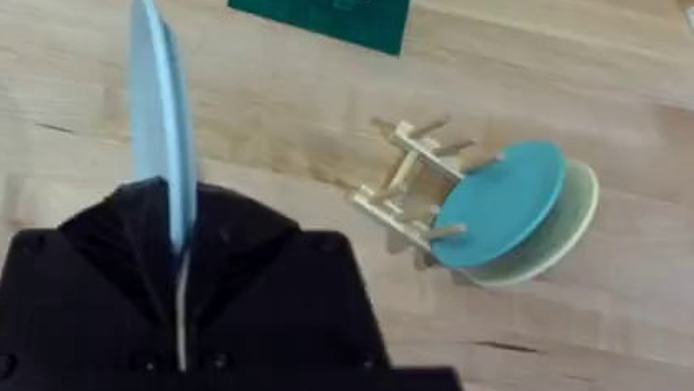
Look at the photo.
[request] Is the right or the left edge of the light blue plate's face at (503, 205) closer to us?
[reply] Right.
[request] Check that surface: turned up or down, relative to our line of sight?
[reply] Up.
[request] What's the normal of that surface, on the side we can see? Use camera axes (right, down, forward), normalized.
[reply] x=-0.75, y=-0.58, z=-0.33
